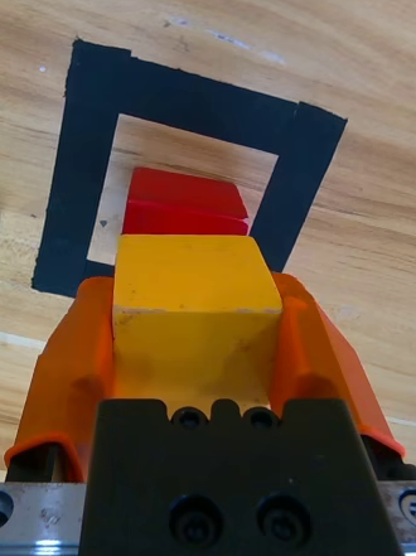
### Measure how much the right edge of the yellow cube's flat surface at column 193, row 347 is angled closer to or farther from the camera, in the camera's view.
Farther from the camera by 5 deg.

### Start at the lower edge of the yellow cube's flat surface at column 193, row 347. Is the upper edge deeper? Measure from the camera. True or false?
False.

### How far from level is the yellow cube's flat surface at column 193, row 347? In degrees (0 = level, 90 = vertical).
4 deg.

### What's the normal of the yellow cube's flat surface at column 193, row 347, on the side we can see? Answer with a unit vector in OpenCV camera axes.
(0.09, 0.53, -0.84)

